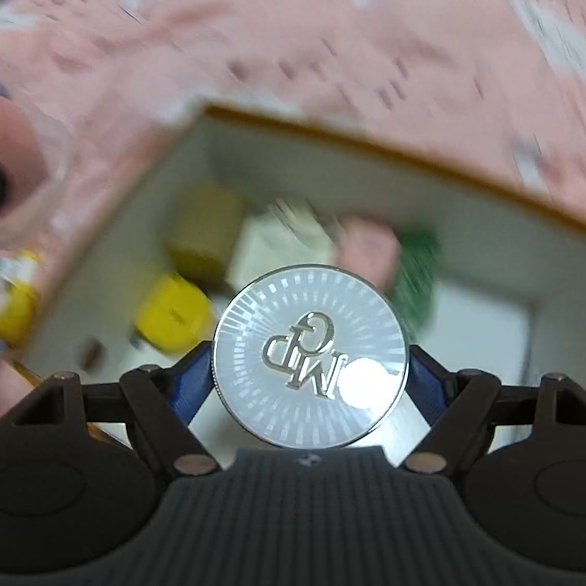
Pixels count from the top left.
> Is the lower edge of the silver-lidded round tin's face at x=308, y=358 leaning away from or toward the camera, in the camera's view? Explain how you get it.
Normal (right, down, forward): x=-0.06, y=-0.35, z=-0.94
Result: Toward
